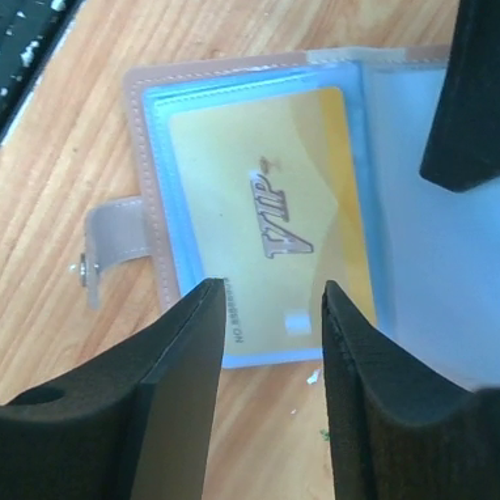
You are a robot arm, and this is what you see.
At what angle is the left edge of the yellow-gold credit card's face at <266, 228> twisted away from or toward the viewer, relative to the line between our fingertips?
toward by 3 deg
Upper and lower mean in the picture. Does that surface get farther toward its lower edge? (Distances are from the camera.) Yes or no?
yes
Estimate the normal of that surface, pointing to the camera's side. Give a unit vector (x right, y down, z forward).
x=-0.02, y=0.30, z=-0.95
